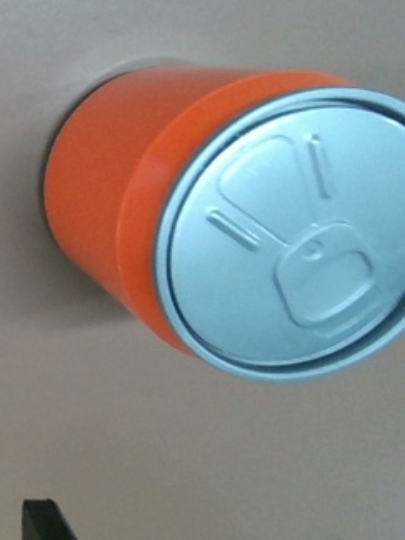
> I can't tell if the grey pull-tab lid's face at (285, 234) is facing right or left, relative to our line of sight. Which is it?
right
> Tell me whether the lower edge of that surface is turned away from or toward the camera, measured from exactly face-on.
away from the camera
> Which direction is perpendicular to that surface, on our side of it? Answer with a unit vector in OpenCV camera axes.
[0.43, 0.32, -0.85]
